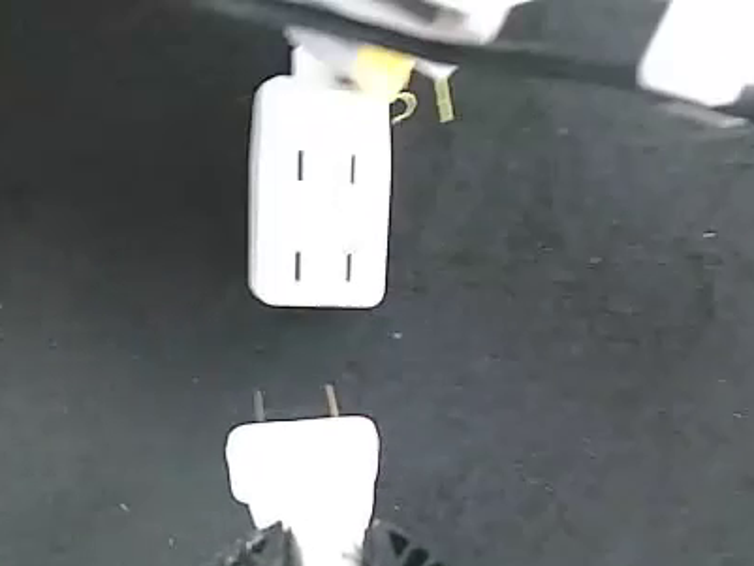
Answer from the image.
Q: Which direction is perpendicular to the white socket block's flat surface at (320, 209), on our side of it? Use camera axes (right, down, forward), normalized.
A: [0.27, 0.13, -0.95]
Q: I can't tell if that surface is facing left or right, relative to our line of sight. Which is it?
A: right
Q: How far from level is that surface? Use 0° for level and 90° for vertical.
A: 1°
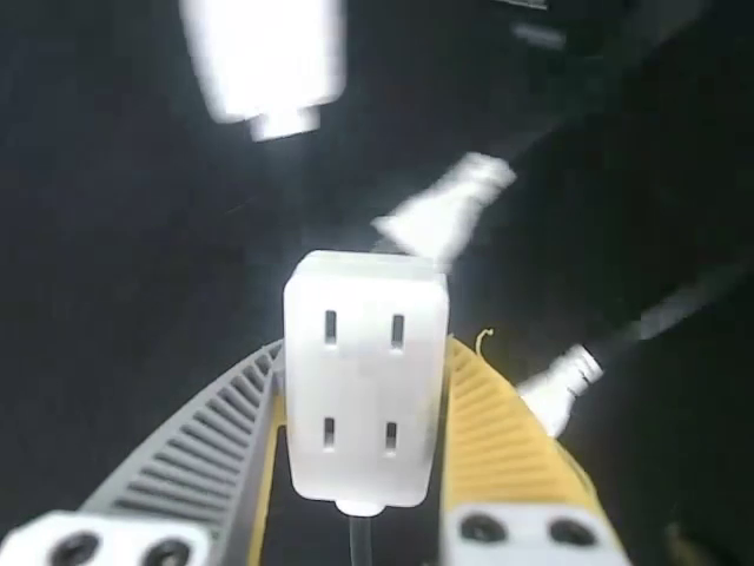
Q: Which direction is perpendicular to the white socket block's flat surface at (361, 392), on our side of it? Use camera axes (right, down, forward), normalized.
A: [-0.10, 0.32, -0.94]
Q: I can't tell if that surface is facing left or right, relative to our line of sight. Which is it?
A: left
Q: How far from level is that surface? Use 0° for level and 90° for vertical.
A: 10°
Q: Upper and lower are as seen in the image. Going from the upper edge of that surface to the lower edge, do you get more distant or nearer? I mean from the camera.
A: more distant
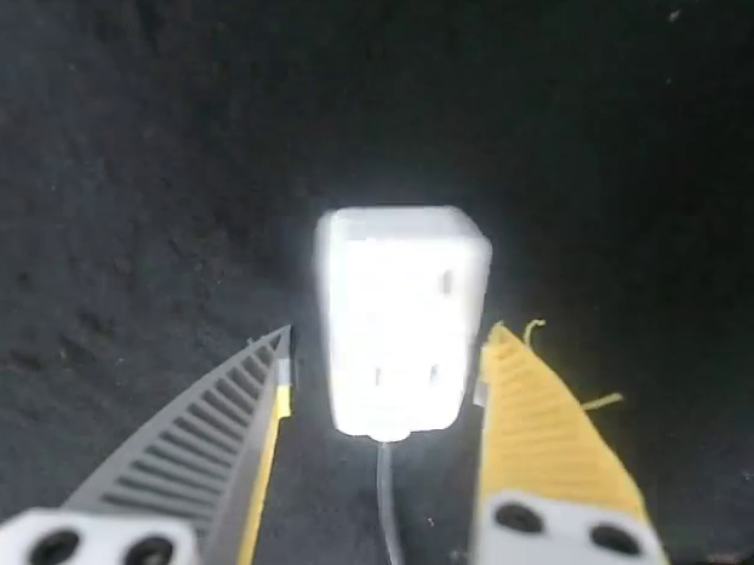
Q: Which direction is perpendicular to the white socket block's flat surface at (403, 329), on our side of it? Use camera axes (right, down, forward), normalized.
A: [0.09, 0.49, -0.87]
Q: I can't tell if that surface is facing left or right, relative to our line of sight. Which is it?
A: right
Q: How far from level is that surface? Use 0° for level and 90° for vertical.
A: 3°
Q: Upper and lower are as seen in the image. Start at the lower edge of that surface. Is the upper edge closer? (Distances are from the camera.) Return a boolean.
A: true
